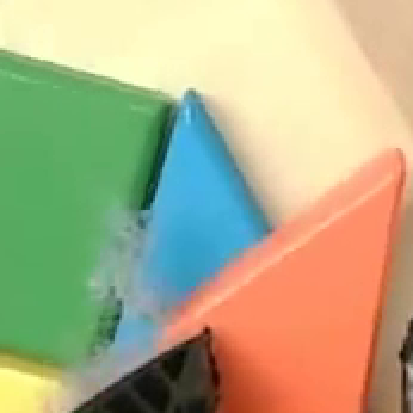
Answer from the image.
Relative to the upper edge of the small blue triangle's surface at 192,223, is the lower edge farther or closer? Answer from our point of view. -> Farther
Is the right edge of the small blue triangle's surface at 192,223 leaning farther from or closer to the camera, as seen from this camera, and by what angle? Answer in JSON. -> {"direction": "closer", "degrees": 5}
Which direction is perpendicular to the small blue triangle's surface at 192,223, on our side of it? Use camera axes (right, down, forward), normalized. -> [-0.07, 0.21, -0.98]
